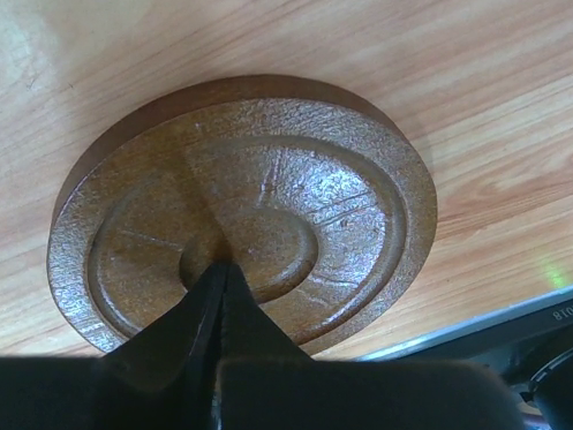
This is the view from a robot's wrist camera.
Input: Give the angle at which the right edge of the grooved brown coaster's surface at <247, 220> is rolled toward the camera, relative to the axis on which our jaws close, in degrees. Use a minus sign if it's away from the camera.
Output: -10
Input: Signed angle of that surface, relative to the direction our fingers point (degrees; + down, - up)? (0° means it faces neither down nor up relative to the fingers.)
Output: -10
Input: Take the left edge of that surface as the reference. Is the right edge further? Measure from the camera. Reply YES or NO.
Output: YES
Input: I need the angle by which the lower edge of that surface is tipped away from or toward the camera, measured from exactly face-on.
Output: 41 degrees away from the camera
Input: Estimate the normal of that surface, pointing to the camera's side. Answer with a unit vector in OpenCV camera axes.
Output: x=0.24, y=0.63, z=-0.74
